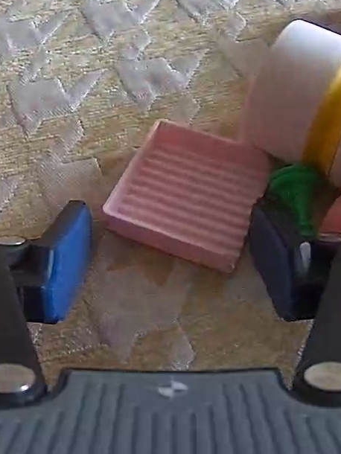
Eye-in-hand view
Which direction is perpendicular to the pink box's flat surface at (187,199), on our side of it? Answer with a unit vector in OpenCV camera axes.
x=0.03, y=-0.53, z=-0.85

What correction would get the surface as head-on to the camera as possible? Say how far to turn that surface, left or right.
Turn it 4 deg left.

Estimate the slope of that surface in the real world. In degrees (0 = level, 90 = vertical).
2 deg.

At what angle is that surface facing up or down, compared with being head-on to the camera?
35 deg up.

